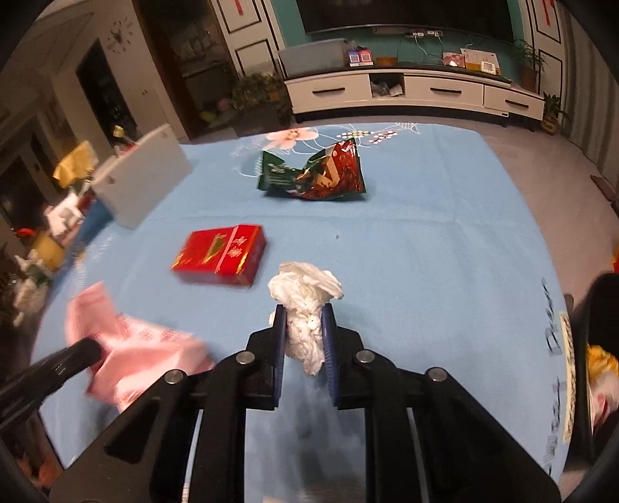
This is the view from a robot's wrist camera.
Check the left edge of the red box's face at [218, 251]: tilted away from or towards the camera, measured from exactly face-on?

Away.

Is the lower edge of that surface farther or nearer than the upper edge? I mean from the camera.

Nearer.

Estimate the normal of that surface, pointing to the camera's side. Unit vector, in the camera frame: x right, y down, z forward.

[-0.23, -0.62, -0.75]

